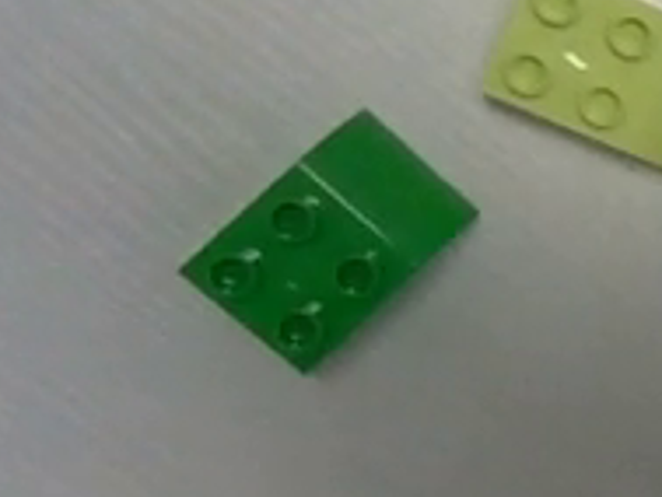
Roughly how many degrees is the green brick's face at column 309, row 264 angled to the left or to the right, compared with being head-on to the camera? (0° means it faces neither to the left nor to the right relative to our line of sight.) Left by 12 deg
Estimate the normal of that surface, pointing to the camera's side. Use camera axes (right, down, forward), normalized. [-0.20, 0.09, -0.98]
